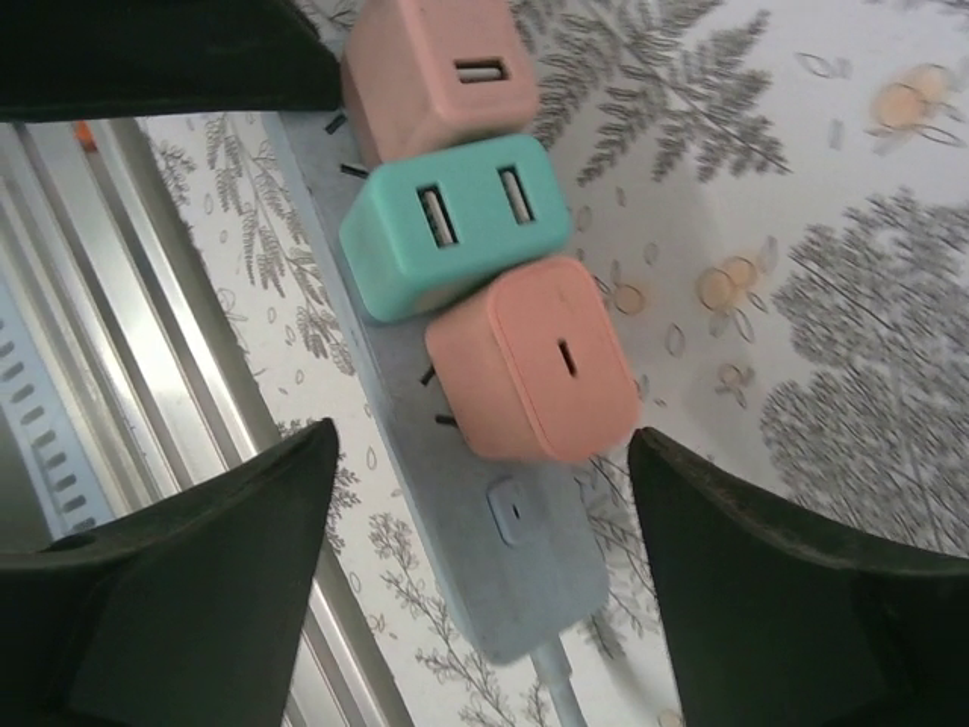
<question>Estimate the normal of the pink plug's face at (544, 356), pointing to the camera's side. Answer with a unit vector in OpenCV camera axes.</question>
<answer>(0.41, -0.03, -0.91)</answer>
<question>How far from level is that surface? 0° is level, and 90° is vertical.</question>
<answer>46°</answer>
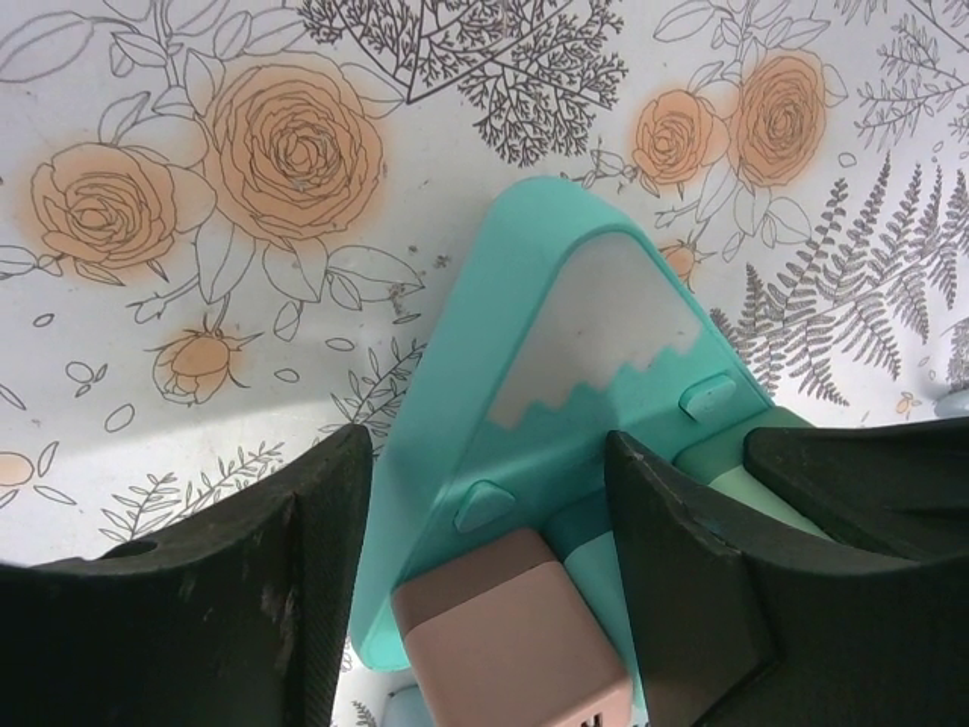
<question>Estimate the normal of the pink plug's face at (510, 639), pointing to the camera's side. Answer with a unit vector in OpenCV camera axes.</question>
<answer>(-0.15, -0.72, -0.68)</answer>
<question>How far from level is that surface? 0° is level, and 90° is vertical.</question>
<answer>74°</answer>
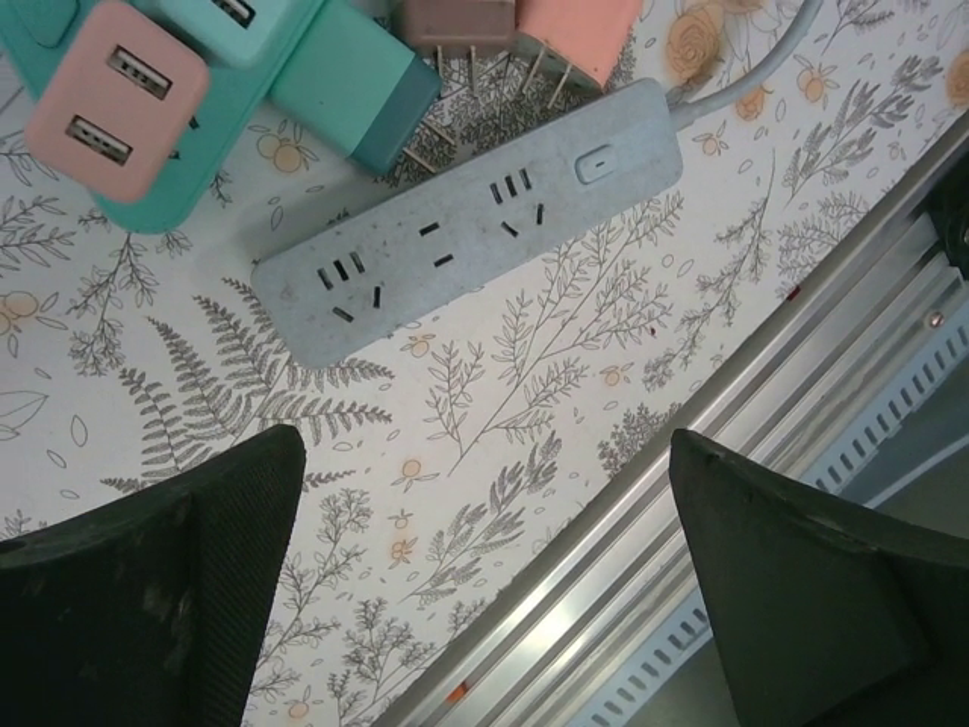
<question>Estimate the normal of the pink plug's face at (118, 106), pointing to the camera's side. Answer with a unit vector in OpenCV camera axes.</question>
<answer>(0.41, 0.34, -0.84)</answer>
